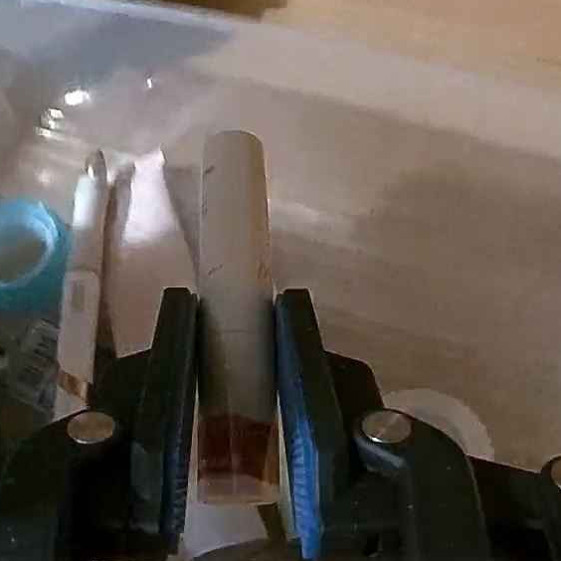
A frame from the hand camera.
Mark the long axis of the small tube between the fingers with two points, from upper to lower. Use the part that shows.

(x=232, y=131) and (x=238, y=504)

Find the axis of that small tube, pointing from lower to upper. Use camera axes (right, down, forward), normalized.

x=-0.05, y=-0.91, z=0.42

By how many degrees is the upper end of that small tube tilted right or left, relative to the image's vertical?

1 degree left

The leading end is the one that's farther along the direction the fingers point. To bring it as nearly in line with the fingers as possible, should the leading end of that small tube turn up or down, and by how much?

turn it 39 degrees down

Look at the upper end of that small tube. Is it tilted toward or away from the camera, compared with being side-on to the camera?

away

